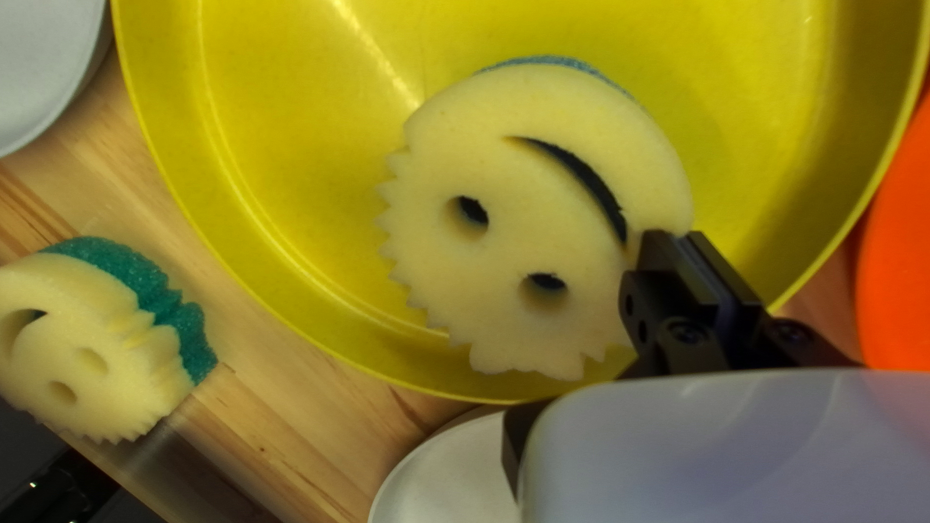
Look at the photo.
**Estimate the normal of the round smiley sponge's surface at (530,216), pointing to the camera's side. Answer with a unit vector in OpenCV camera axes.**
x=-0.30, y=0.49, z=-0.82

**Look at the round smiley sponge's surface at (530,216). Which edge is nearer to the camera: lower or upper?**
the upper edge

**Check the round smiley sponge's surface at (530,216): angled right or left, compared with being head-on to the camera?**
left

